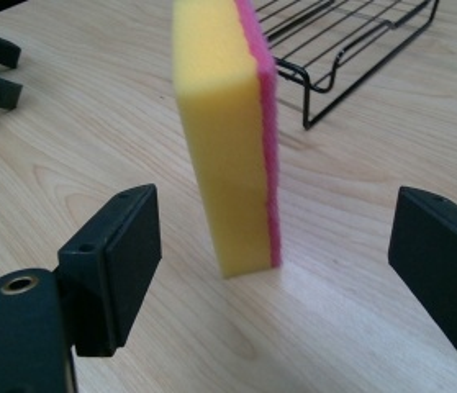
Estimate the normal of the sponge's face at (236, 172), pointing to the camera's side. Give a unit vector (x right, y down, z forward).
x=0.14, y=0.74, z=-0.66
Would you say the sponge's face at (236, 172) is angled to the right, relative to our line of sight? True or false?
True.
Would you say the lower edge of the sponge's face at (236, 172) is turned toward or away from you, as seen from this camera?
Away.
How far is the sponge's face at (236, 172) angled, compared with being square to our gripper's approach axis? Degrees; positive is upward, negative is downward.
-31
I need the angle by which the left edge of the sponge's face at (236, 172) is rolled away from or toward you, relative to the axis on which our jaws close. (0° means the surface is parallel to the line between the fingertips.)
10 degrees toward.
